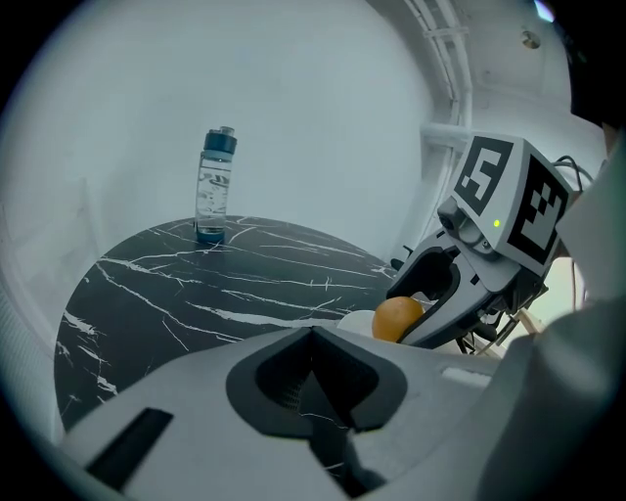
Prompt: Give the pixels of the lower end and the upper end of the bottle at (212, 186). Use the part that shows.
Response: (209, 244) and (224, 125)

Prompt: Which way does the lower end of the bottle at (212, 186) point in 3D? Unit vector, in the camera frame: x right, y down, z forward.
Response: x=-0.28, y=0.88, z=0.37

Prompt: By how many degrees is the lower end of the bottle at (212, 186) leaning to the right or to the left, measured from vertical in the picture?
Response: To the left by 7°

